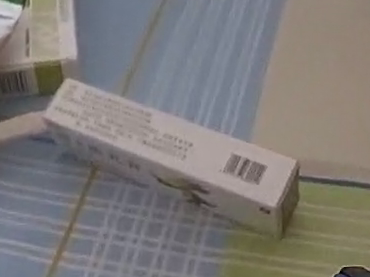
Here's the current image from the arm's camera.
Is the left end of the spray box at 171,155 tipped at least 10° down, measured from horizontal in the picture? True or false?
false

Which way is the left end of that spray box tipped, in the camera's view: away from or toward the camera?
away

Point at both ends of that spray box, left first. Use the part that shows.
48,103 and 294,205

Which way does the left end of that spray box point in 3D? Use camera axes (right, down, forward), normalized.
(-0.88, -0.35, 0.32)

